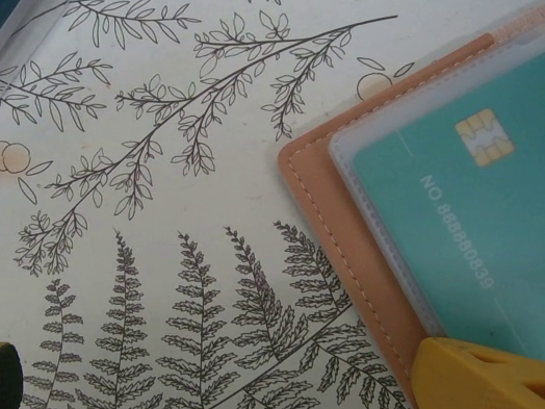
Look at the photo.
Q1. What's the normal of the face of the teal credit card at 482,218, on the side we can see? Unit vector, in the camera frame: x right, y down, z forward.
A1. (-0.03, -0.09, -1.00)

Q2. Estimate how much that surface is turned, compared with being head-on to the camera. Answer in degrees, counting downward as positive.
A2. -4

